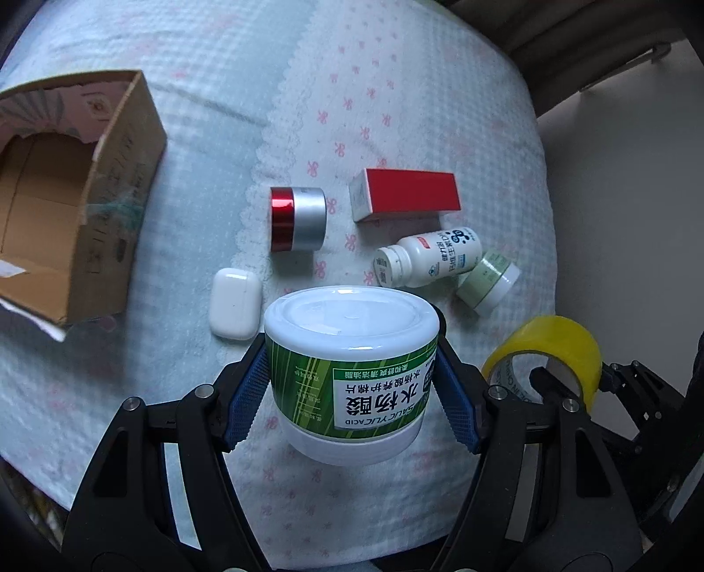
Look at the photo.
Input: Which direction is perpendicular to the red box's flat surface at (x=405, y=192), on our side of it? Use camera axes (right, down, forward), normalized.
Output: x=0.35, y=0.04, z=-0.94
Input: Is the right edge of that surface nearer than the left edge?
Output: no
